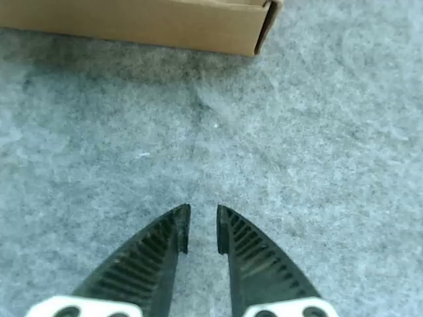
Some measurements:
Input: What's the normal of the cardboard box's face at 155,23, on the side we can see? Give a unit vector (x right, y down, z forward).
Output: [-0.10, 0.99, -0.14]
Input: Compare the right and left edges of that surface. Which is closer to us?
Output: right
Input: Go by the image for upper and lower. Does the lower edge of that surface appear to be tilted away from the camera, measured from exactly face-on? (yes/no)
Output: yes
